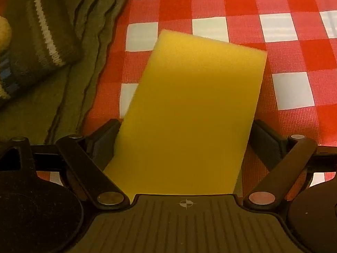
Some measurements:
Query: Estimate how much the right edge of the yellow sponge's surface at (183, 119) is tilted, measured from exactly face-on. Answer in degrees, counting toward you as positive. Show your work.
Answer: Normal (right, down, forward): [-0.11, -0.22, -0.97]
Result: 4
